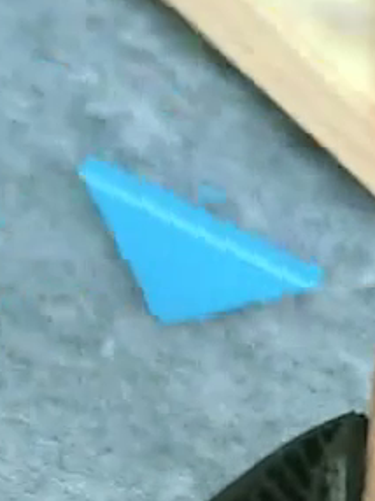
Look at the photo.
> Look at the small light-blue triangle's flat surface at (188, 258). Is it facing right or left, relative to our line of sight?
left
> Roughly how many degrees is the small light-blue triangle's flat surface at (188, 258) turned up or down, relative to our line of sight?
27° down
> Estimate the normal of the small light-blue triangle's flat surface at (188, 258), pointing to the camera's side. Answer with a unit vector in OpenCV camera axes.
x=-0.28, y=0.43, z=-0.86
